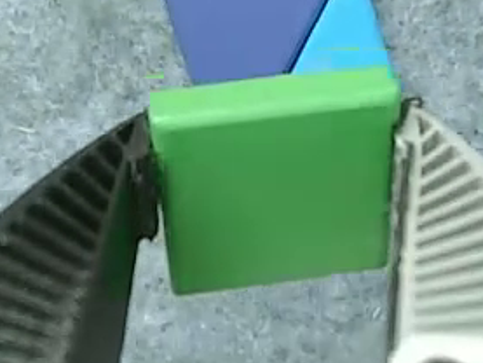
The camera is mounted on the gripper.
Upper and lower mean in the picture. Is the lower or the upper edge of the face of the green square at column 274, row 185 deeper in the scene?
lower
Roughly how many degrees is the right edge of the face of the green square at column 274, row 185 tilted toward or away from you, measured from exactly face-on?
7 deg away
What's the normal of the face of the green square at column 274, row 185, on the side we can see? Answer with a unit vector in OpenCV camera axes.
x=0.06, y=0.55, z=-0.83
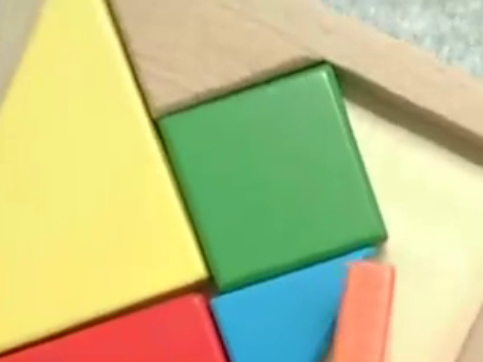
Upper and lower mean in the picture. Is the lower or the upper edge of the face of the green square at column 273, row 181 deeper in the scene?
upper
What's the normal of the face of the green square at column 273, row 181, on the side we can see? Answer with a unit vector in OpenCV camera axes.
x=-0.15, y=-0.21, z=-0.97
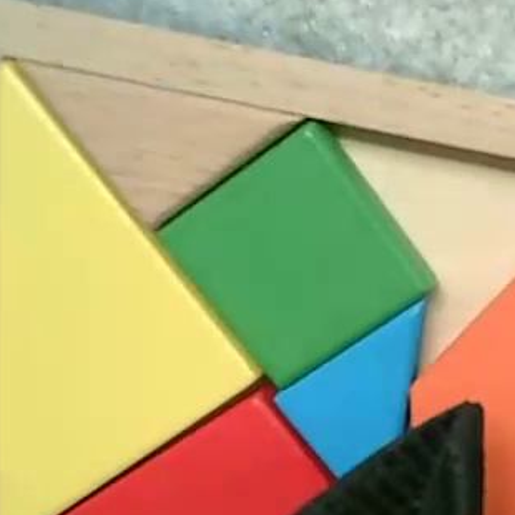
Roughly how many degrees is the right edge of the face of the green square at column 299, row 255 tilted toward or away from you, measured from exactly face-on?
19 deg toward
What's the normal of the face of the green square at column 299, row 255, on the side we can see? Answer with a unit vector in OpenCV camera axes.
x=-0.36, y=0.20, z=-0.91
